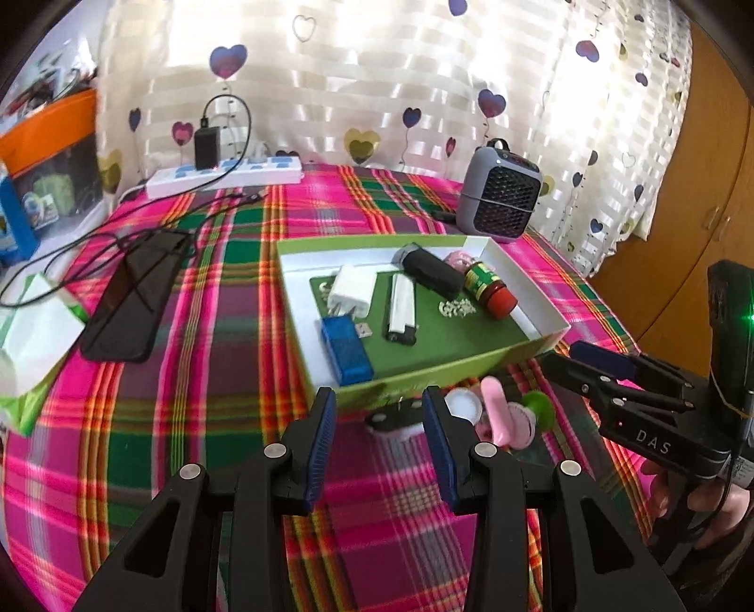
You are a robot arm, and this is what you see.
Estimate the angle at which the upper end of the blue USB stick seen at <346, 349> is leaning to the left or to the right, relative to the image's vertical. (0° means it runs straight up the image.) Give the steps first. Ends: upper <333, 313>; lower <359, 385>
Result: left by 20 deg
